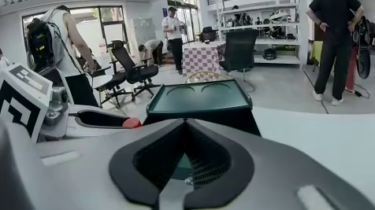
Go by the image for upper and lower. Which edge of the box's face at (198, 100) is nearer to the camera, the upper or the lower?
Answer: the lower edge
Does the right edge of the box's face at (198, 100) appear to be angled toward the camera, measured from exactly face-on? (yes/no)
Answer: yes
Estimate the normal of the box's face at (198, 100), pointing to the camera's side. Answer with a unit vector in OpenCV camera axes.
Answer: x=-0.14, y=-0.80, z=-0.58
